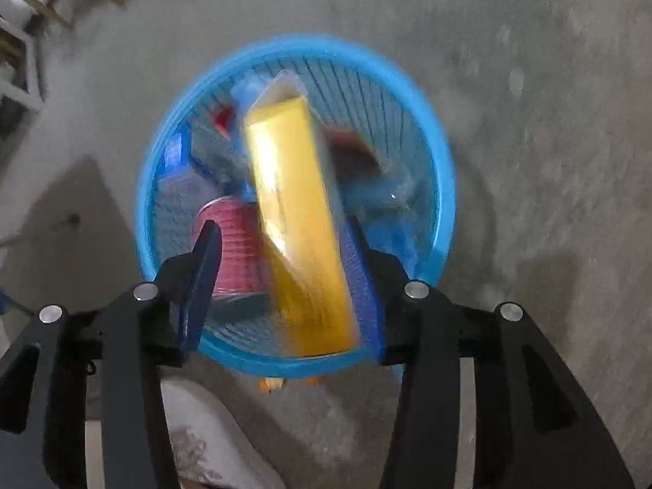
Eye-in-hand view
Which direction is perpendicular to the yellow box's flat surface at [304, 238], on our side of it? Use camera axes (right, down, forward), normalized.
(-0.10, 0.03, -0.99)
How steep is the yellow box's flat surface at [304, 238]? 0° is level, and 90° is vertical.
11 deg.
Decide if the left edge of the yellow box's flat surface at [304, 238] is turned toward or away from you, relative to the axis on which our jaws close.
Away from me.
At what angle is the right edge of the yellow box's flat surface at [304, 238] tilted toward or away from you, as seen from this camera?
Toward me by 9 deg.
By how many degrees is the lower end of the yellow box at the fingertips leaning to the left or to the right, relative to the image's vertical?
To the right by 9 deg.
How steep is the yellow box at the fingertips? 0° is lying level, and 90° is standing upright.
5 deg.
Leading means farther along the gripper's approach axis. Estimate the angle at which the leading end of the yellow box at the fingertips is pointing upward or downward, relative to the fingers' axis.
Upward by 58 deg.
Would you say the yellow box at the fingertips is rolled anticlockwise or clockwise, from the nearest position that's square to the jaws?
Anticlockwise.
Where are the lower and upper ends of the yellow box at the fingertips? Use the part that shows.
[321, 356] and [276, 76]
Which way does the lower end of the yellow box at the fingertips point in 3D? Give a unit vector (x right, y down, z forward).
(0.17, 0.99, 0.01)
